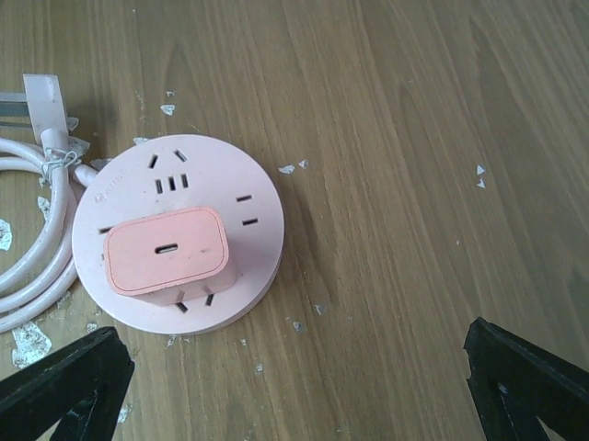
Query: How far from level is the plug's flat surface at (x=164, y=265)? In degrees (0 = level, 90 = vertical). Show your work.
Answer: Normal (right, down, forward): [0.09, -0.31, -0.95]
Up: [0.08, -0.30, -0.95]
Result: 1 degree.
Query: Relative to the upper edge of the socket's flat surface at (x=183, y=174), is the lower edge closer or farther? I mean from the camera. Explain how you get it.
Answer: Normal (right, down, forward): [0.09, -0.30, -0.95]
Result: Closer.
